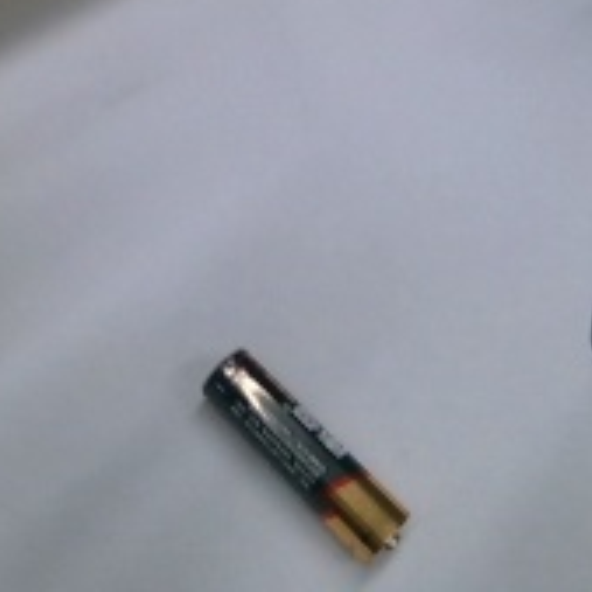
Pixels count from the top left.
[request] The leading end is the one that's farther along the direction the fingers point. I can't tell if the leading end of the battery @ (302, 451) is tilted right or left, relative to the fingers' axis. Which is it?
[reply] Left
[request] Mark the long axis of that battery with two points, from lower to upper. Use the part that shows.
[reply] (395, 546) and (218, 366)
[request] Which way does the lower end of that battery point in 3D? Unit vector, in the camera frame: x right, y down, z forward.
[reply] (0.72, 0.65, -0.24)
